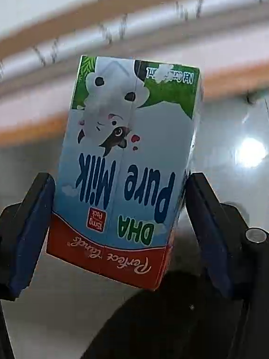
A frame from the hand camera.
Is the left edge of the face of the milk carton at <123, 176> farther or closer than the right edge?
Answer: farther
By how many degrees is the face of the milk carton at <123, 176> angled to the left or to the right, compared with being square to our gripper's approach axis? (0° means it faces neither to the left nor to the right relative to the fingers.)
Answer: to the left by 19°
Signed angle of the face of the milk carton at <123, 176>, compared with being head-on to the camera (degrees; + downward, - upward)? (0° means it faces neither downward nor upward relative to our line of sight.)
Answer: 4
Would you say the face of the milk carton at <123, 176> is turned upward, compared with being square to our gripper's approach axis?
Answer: yes
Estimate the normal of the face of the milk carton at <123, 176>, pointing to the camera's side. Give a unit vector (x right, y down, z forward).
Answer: [-0.26, 0.08, -0.96]
